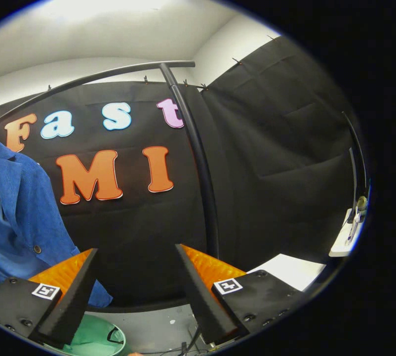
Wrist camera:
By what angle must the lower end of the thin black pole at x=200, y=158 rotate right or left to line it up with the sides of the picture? turn it left by 15 deg
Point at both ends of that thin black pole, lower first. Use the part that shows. x=214, y=258 and x=161, y=63
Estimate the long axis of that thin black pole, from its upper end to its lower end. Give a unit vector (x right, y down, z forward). x=0.19, y=0.98, z=-0.05
